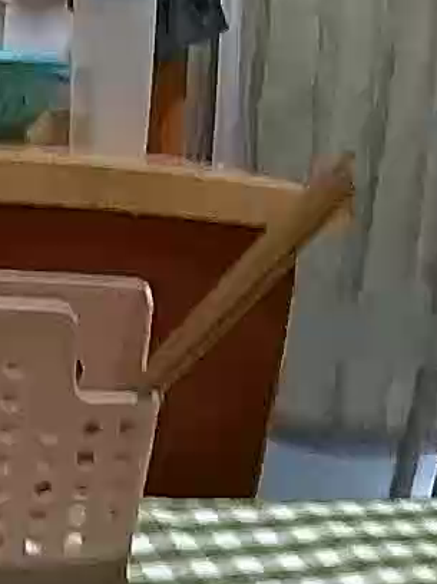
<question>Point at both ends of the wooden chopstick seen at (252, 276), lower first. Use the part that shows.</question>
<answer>(145, 388) and (355, 163)</answer>
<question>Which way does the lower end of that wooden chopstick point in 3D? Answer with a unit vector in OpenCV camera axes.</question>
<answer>(-0.66, 0.68, 0.31)</answer>
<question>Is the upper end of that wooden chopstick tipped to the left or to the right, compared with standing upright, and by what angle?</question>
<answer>34° to the right.</answer>
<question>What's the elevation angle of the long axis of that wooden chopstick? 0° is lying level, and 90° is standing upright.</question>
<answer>54°.</answer>
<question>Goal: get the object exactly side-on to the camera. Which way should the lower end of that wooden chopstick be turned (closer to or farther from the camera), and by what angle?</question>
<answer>Turn it 16° closer to the camera.</answer>
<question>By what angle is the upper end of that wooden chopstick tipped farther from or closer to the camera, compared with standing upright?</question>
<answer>12° closer to the camera.</answer>
